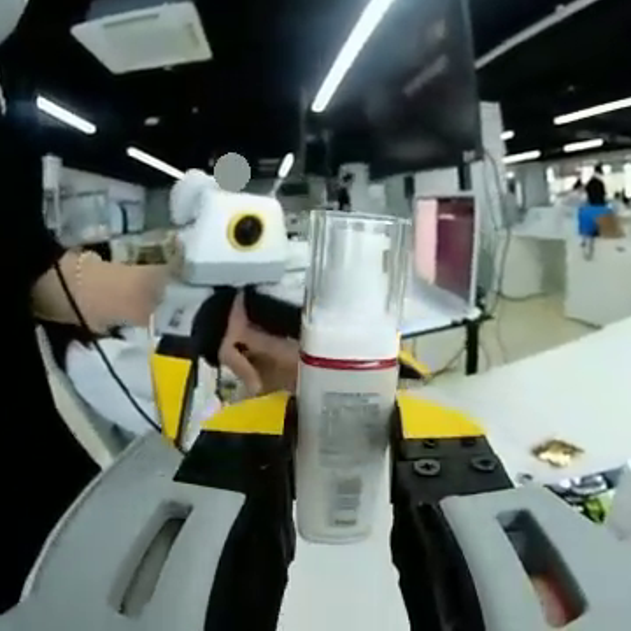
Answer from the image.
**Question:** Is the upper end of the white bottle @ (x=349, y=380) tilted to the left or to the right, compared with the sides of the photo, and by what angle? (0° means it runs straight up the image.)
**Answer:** 4° to the right

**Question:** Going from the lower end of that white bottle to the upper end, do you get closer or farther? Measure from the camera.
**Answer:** Closer

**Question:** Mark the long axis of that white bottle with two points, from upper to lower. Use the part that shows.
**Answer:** (x=359, y=213) and (x=337, y=544)

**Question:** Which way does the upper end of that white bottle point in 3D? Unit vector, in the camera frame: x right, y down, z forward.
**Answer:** [0.05, -0.98, -0.17]

